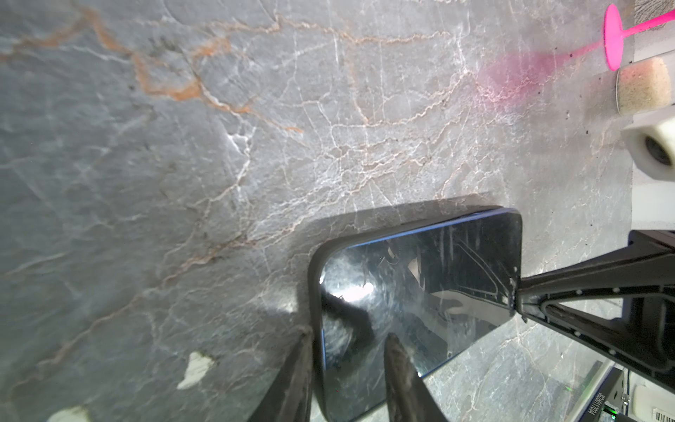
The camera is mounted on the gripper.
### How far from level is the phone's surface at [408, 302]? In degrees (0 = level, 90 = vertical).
4°.

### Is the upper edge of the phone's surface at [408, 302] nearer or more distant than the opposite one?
Nearer.

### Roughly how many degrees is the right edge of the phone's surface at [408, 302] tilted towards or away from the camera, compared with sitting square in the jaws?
29° away from the camera.

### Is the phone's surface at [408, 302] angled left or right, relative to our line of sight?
Right.

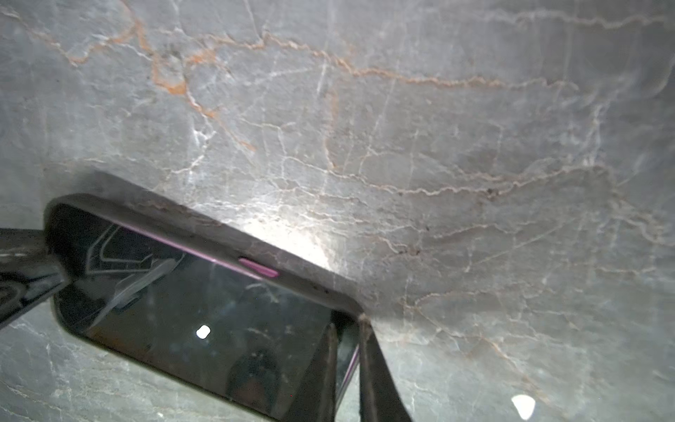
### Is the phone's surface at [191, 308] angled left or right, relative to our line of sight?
Left.

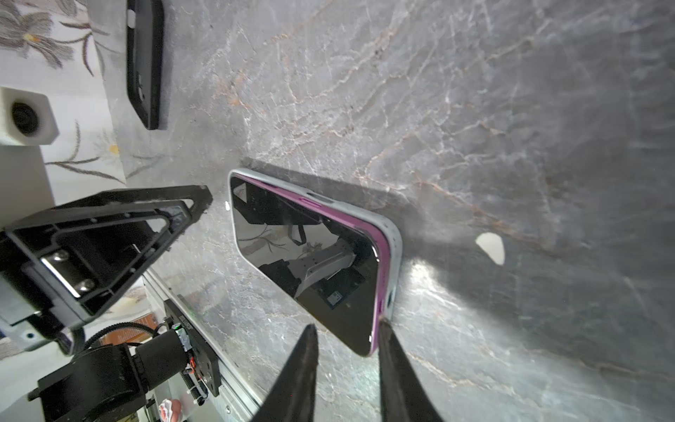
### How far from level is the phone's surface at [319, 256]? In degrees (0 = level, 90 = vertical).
1°.

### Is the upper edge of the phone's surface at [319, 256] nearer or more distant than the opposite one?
Nearer.

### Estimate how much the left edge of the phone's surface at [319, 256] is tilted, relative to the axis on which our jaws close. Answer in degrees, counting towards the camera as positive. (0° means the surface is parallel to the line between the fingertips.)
-40

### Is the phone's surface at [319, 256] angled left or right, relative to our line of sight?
Left.

